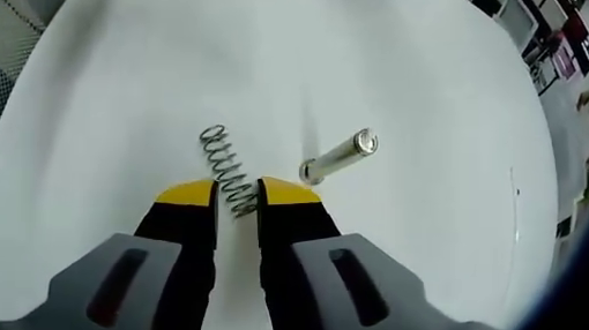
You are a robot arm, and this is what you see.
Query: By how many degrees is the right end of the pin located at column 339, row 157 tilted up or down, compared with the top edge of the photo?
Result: up by 29 degrees
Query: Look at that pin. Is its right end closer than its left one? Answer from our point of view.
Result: yes
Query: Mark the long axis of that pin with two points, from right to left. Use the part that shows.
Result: column 376, row 135 and column 300, row 178
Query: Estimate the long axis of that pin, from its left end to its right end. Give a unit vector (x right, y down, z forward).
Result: (0.35, -0.23, -0.91)
